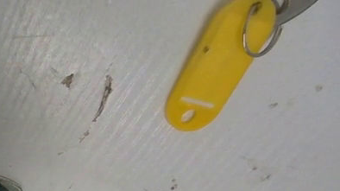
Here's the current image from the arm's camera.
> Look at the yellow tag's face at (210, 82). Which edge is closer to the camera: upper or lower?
upper
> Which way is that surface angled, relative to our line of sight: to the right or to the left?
right
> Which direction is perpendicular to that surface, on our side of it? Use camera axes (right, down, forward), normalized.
[0.38, 0.39, -0.84]
